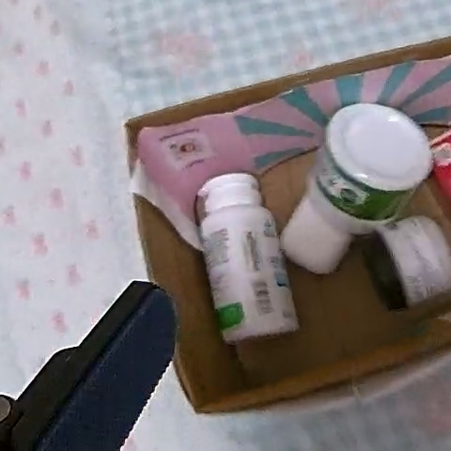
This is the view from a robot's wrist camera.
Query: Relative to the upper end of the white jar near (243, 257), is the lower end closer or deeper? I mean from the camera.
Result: closer
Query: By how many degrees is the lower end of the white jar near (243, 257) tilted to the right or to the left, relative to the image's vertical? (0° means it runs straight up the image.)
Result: to the right by 13°
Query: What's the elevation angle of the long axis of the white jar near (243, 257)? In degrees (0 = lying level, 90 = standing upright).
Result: 3°
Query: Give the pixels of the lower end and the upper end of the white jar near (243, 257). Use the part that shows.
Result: (263, 338) and (226, 174)
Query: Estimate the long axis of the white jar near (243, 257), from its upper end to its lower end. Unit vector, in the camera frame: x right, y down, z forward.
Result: x=0.18, y=0.93, z=-0.33
